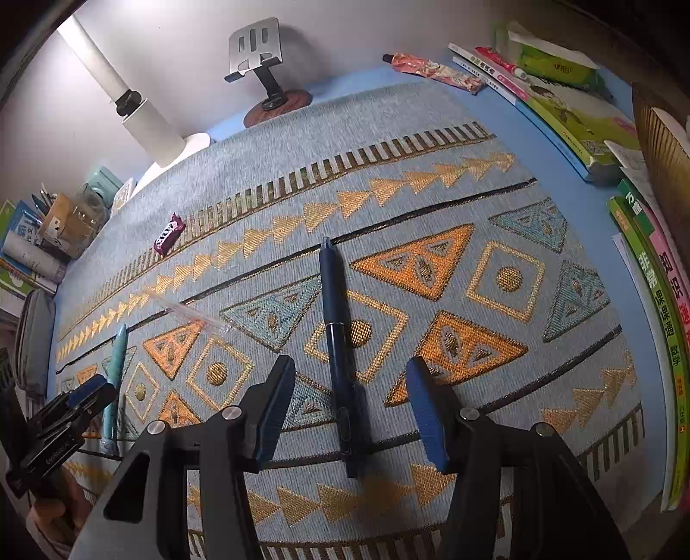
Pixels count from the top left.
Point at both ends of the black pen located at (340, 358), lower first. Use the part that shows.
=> (352, 477) and (329, 237)
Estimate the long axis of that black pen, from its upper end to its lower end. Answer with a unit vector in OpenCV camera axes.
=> x=0.09, y=0.90, z=-0.43
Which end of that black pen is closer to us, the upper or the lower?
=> The lower end.
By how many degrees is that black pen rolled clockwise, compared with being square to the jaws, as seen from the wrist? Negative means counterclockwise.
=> -7
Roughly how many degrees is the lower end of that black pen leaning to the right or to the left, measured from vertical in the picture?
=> To the right by 5 degrees.
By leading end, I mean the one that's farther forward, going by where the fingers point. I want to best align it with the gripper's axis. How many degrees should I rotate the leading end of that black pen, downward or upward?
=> Turn it downward by 53 degrees.
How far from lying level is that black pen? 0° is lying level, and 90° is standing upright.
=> 0 degrees.
